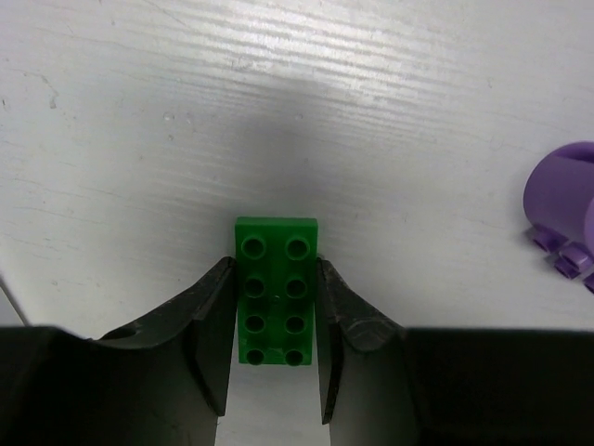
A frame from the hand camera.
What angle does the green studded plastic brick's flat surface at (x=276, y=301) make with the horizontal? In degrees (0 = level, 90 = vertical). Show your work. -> Normal (right, down, forward): x=0.01, y=0.28, z=-0.96
Up: x=0.02, y=0.31, z=-0.95
Result: 2 deg
